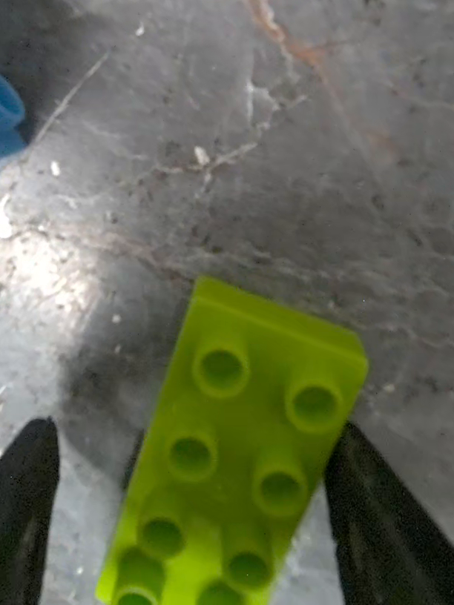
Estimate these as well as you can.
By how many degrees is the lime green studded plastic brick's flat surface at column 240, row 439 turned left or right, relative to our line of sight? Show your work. Normal (right, down, forward): x=-0.03, y=0.39, z=-0.92
Result: left by 1 deg
